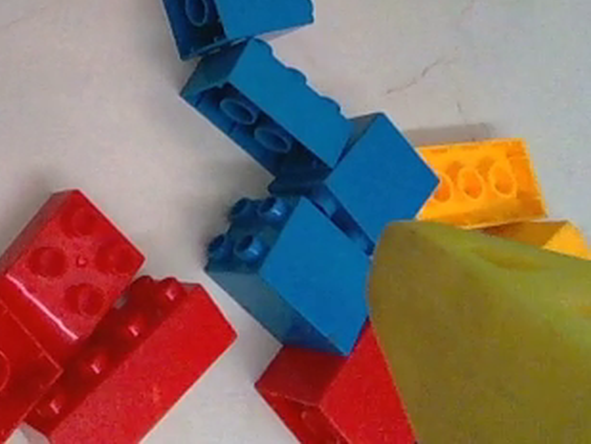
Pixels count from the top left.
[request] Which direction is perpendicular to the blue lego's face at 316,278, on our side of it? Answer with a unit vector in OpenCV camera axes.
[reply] (0.60, -0.05, -0.80)
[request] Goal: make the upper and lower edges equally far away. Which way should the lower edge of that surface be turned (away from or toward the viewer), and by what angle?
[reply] 0 deg
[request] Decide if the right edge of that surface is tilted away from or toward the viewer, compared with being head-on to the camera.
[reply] Away from the viewer
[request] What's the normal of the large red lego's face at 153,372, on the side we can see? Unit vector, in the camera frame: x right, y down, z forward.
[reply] (0.61, -0.04, -0.80)
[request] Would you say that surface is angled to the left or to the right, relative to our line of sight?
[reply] To the right
